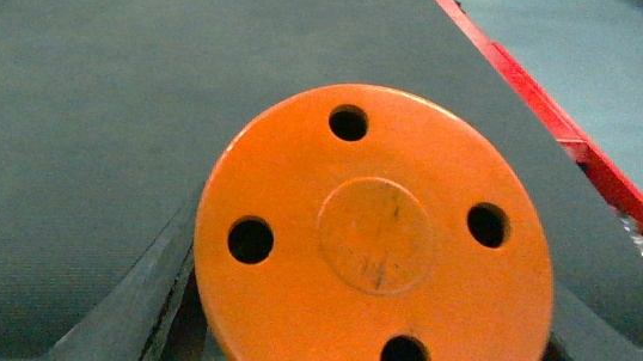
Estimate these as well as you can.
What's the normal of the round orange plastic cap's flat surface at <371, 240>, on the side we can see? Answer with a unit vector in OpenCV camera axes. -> [0.09, -0.06, -0.99]
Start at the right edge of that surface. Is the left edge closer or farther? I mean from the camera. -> Closer
